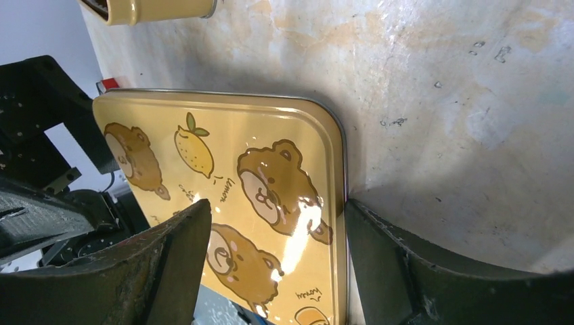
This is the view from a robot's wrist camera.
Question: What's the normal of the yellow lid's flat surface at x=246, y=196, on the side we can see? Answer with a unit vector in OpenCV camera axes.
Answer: (-0.49, 0.47, -0.73)

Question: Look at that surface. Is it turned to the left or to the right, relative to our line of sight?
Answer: left

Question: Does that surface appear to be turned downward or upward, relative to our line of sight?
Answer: down

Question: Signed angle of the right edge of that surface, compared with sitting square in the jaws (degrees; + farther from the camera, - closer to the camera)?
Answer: -30

